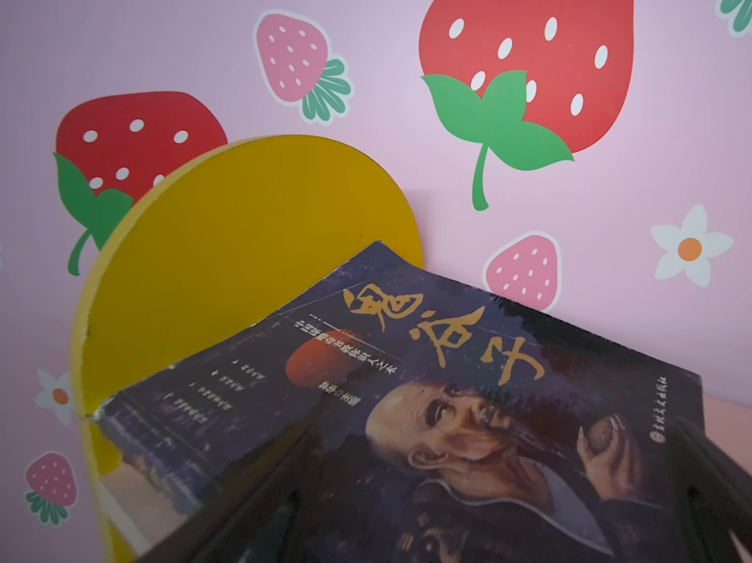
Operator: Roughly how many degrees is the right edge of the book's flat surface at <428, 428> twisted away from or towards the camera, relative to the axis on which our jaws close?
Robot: 9° away
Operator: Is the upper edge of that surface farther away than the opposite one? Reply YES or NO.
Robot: YES
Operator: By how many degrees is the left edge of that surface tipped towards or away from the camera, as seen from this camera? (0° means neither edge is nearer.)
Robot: 4° towards
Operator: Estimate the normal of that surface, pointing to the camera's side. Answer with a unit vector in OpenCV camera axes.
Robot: x=0.00, y=-0.83, z=-0.55
